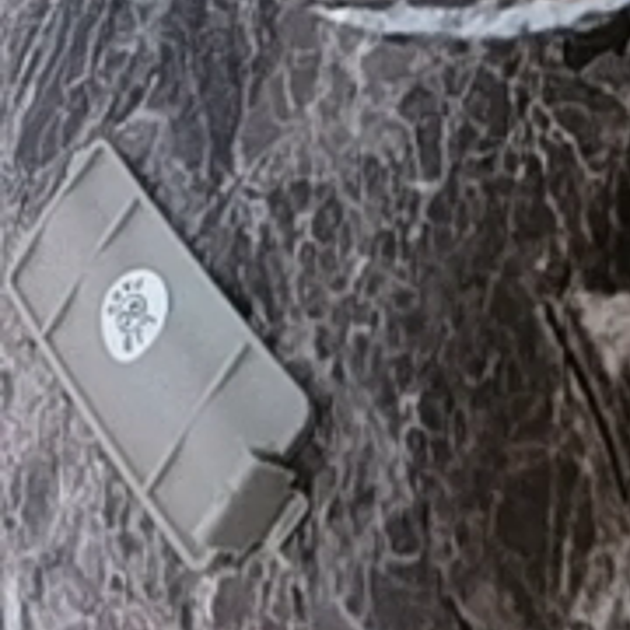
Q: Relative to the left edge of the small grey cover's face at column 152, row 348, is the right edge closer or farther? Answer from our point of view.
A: Closer.
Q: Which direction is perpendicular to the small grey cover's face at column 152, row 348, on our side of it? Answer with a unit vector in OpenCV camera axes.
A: x=-0.58, y=-0.28, z=-0.76
